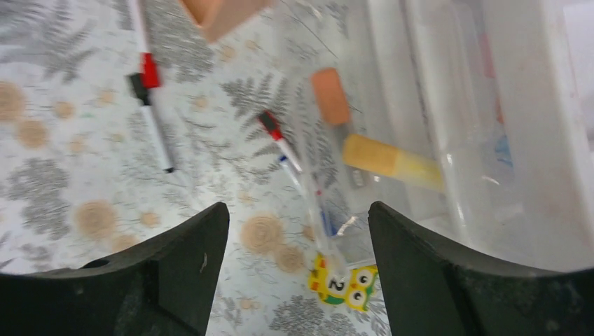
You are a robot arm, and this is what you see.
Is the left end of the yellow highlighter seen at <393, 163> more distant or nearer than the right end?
nearer
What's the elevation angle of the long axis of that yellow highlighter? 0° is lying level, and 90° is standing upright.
10°
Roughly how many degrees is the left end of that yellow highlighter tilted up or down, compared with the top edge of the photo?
19° up
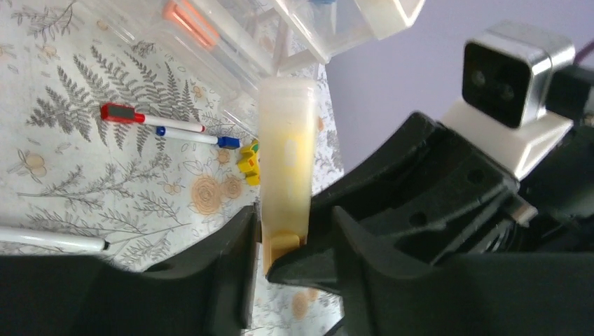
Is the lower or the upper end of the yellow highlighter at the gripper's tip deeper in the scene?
lower
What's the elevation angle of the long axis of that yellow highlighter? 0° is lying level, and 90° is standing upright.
29°
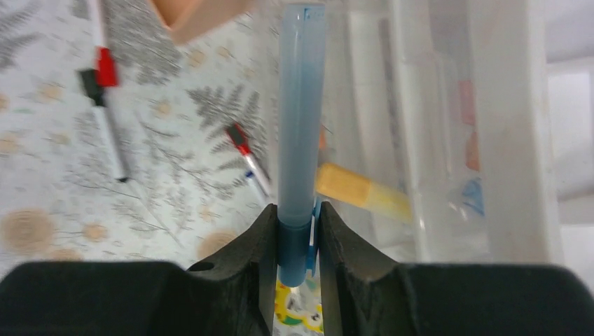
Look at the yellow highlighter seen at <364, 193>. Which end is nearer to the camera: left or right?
left
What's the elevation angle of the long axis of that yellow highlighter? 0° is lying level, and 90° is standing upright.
8°
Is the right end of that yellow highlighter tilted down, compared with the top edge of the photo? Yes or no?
yes
